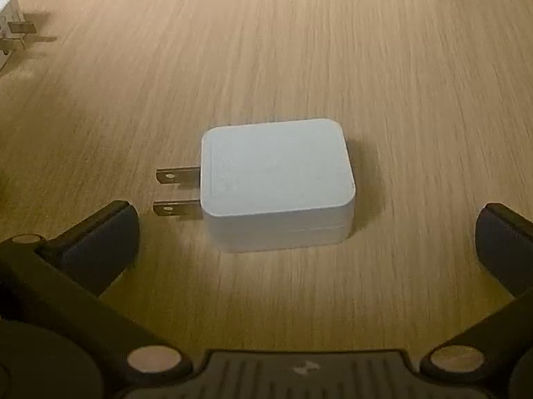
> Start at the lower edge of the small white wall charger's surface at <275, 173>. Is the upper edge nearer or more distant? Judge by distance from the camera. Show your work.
Normal (right, down, forward): x=-0.05, y=-0.57, z=-0.82
Result: more distant
